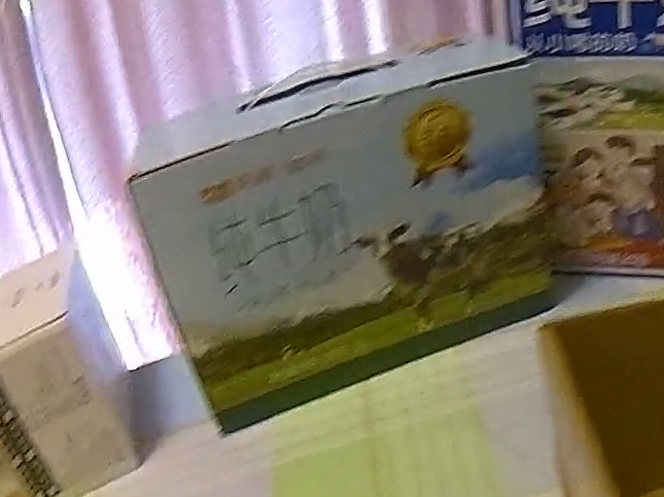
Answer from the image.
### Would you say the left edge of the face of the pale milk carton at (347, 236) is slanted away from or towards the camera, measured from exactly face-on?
towards

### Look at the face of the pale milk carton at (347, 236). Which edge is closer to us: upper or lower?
upper

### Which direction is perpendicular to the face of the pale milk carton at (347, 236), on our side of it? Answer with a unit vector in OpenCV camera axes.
x=0.19, y=0.38, z=-0.91

